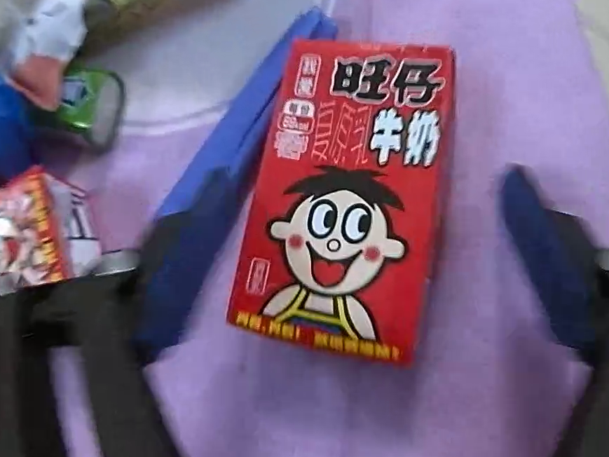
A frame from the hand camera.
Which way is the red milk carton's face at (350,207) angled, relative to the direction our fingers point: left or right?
Left.

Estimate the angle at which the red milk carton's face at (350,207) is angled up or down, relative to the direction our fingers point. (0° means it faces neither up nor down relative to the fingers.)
42 degrees up.

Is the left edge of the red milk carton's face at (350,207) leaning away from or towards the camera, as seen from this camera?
Away.

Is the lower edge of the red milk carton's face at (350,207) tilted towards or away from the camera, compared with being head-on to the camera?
Towards.

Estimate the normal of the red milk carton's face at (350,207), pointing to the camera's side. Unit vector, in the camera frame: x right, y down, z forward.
[-0.24, -0.11, -0.96]

